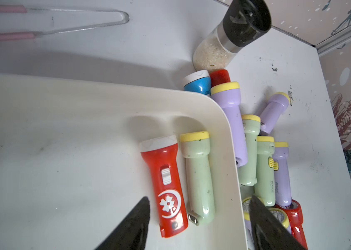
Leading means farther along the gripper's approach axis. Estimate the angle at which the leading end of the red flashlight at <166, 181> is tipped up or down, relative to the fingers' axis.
up by 66°

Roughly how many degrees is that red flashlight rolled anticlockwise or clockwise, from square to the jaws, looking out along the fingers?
anticlockwise by 11°

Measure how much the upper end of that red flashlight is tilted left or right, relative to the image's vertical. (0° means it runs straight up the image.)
left by 11°

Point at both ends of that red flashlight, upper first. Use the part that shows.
<157, 137> and <176, 234>

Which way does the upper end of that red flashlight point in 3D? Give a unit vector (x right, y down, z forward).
x=-0.19, y=-0.98, z=-0.04

